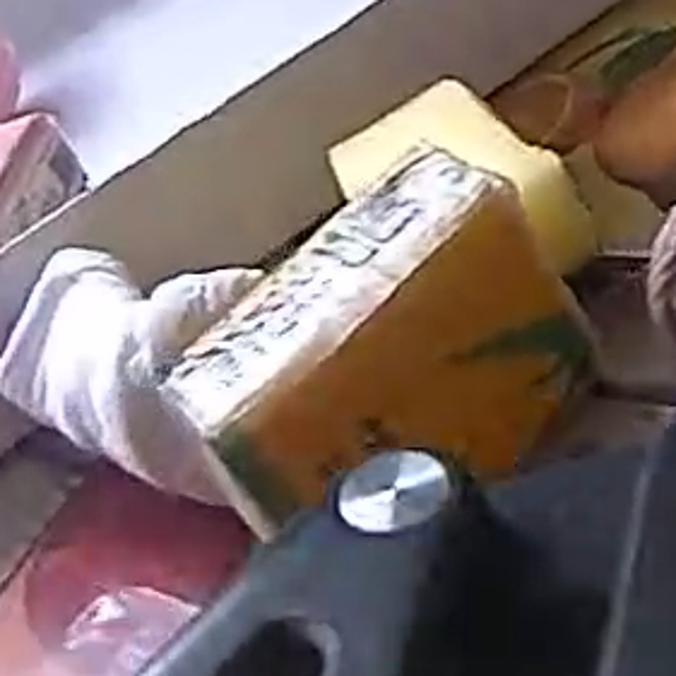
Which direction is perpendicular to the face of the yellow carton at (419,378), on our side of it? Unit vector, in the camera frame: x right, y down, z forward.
[0.51, 0.27, -0.82]
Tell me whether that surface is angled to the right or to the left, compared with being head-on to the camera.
right
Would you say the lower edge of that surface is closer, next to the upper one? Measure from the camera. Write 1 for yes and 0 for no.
0
